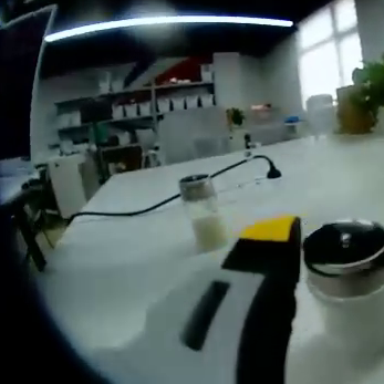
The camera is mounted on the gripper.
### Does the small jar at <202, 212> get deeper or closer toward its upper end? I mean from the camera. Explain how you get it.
Ends: upper <192, 175>; lower <216, 249>
Axis, lower to upper (right, down, forward): x=-0.24, y=-0.94, z=-0.24
Result: Closer

